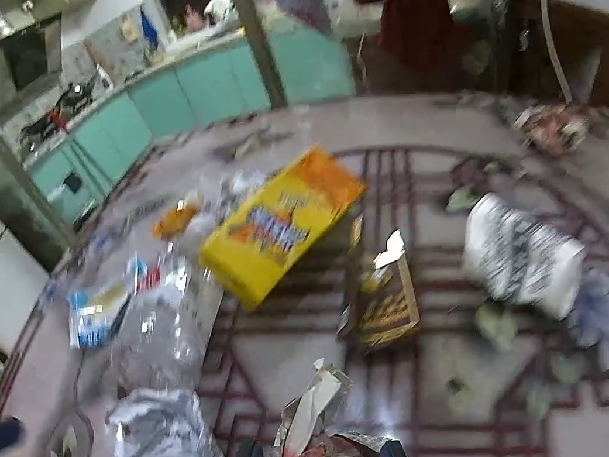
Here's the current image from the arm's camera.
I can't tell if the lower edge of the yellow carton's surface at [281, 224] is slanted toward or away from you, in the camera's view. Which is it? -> toward
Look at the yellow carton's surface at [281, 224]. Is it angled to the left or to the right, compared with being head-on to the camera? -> right
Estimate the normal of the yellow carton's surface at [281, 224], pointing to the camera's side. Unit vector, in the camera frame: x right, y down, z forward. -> (0.31, -0.42, -0.85)
